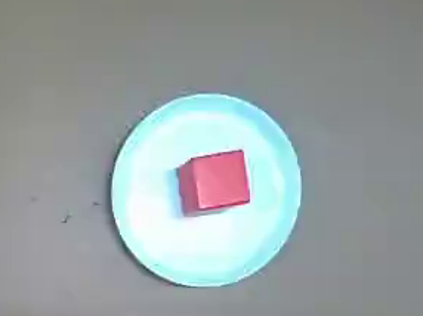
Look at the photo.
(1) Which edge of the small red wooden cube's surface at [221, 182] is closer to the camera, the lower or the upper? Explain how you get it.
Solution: Normal (right, down, forward): x=0.27, y=-0.19, z=-0.94
Result: Lower.
